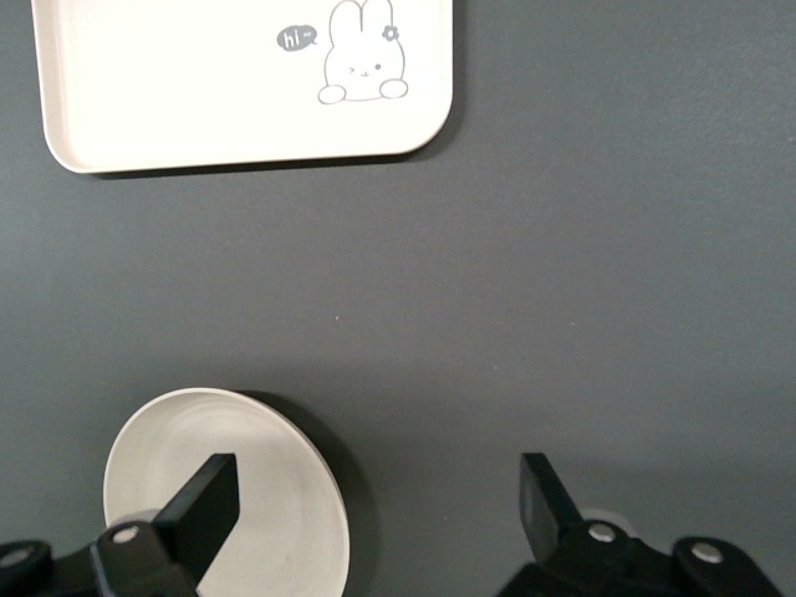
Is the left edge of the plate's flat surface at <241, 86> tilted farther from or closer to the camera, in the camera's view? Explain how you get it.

Normal (right, down, forward): (-0.25, 0.10, -0.96)
Result: Farther.

